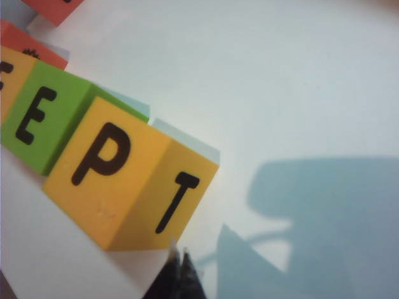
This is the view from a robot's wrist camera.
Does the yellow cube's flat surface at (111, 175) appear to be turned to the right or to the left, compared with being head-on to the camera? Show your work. Normal (right, down, forward): x=-0.42, y=-0.26, z=-0.87
Result: left
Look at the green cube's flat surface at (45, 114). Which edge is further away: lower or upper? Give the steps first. Normal (right, down, forward): x=-0.42, y=-0.26, z=-0.87
Result: upper
